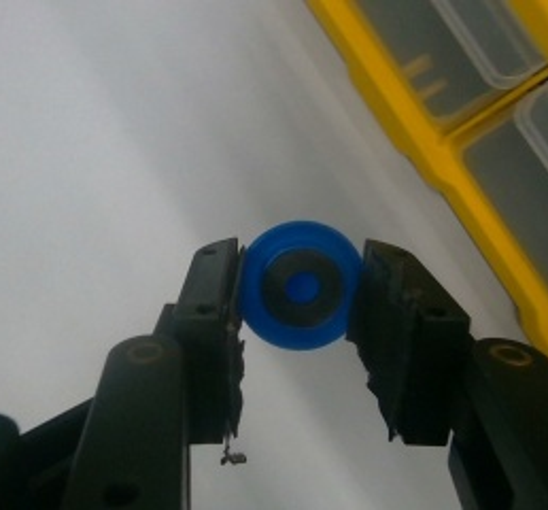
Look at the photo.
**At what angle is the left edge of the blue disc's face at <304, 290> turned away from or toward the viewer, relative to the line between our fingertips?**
Toward by 3 degrees.

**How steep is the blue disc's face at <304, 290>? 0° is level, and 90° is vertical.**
25 degrees.

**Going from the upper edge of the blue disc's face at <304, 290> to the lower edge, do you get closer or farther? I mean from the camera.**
Farther.

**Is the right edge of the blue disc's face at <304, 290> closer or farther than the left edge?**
Farther.

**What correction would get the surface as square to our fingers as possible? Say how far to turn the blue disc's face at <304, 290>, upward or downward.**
Turn it up by 4 degrees.

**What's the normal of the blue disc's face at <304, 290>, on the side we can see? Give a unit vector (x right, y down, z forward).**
x=0.10, y=0.37, z=-0.92

